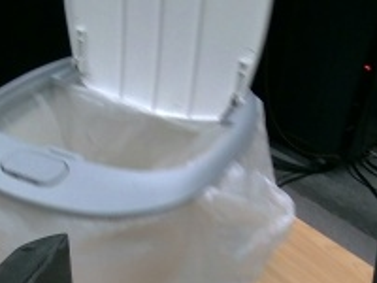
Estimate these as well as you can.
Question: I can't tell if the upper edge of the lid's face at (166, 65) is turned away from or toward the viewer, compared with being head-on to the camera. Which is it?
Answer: Toward the viewer.

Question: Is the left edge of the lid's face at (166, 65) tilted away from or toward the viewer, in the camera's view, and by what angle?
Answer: Away from the viewer by 25°.

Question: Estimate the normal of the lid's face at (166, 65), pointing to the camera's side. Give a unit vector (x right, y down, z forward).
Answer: x=-0.36, y=0.38, z=-0.85

